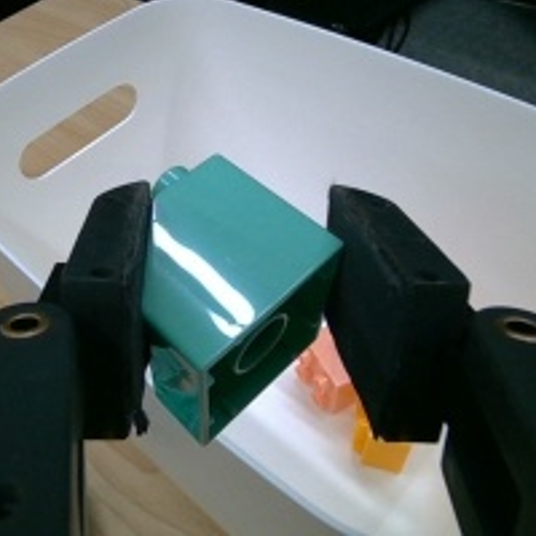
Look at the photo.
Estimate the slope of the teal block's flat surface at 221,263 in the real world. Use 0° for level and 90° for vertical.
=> 3 degrees
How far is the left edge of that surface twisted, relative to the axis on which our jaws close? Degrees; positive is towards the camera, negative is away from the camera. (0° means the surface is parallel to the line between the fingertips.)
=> -4
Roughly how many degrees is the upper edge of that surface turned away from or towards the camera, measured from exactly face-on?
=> away by 35 degrees
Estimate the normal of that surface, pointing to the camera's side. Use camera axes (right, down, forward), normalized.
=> x=0.04, y=-0.57, z=-0.82
